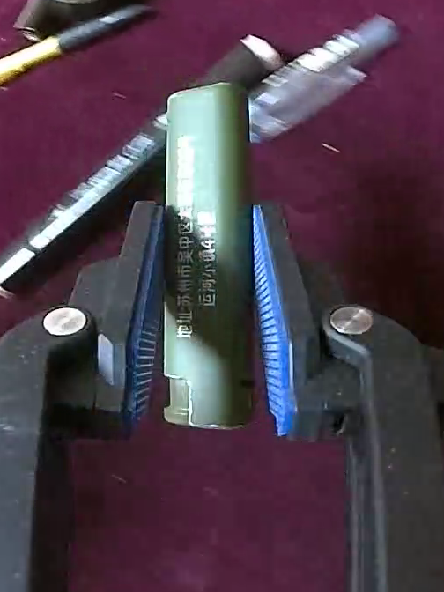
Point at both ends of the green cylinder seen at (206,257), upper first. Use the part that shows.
(202,83) and (210,428)
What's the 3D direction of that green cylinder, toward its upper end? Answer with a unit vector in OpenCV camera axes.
x=-0.03, y=-1.00, z=-0.01
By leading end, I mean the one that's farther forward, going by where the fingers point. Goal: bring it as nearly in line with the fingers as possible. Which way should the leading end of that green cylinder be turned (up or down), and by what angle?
Turn it down by 53 degrees
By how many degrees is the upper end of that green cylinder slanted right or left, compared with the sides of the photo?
Left by 1 degree
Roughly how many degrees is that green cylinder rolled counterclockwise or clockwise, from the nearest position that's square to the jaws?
Counterclockwise by 2 degrees
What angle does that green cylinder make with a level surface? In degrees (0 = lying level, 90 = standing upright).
12 degrees
